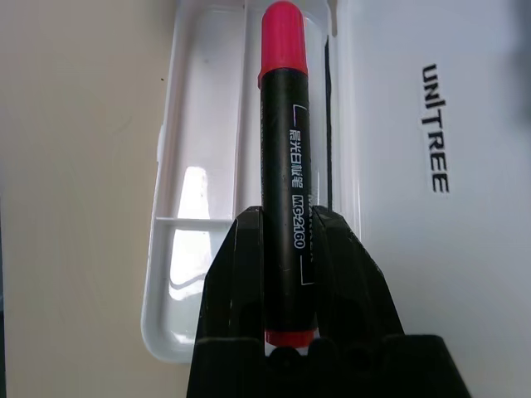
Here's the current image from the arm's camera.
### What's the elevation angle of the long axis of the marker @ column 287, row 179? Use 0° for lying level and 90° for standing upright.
3°

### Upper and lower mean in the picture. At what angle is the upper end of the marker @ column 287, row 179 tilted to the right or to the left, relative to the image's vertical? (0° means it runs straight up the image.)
to the left by 2°

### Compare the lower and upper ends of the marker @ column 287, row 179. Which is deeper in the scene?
the upper end

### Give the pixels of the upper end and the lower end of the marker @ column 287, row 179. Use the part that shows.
column 280, row 1 and column 292, row 347

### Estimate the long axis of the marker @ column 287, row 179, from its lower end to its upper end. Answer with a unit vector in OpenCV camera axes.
x=-0.02, y=-0.98, z=0.18

